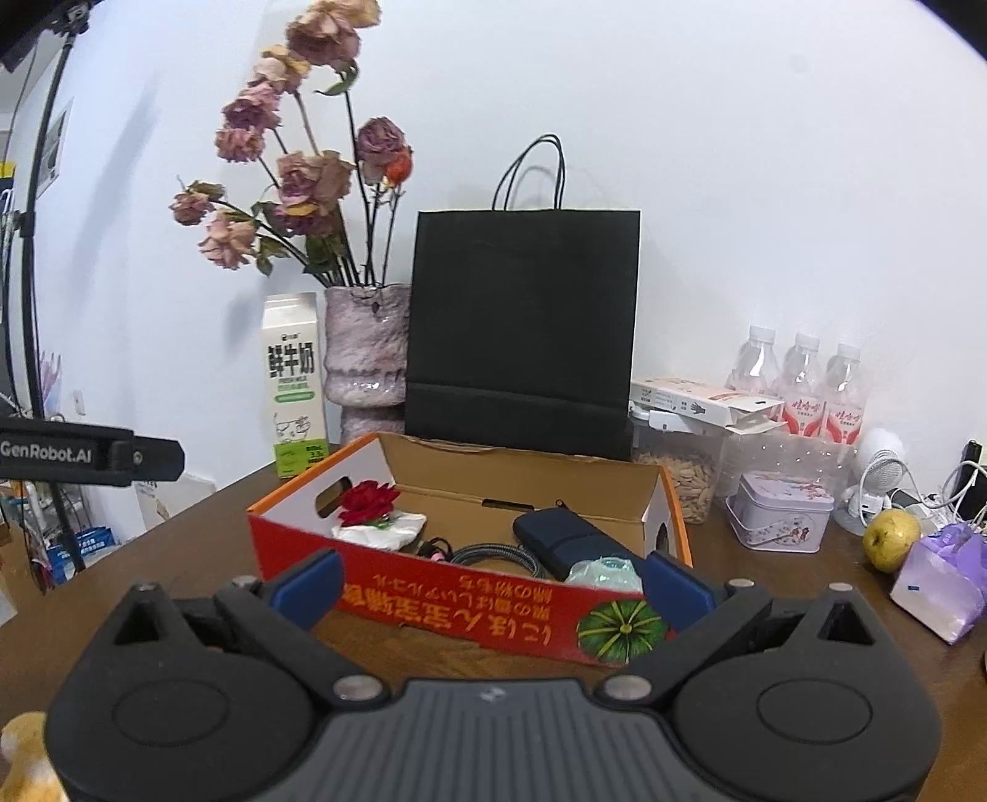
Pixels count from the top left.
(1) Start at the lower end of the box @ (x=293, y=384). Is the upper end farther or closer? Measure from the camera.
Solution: closer
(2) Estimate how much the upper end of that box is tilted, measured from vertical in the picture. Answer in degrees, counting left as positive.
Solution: 6
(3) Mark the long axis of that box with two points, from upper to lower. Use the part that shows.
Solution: (x=286, y=294) and (x=306, y=474)
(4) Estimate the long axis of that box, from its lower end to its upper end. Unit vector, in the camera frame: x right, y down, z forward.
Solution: [-0.02, -0.97, -0.22]
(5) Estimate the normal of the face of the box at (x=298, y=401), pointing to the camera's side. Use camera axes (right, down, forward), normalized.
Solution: [0.33, 0.22, -0.92]
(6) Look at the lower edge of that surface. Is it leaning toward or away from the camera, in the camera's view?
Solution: away from the camera
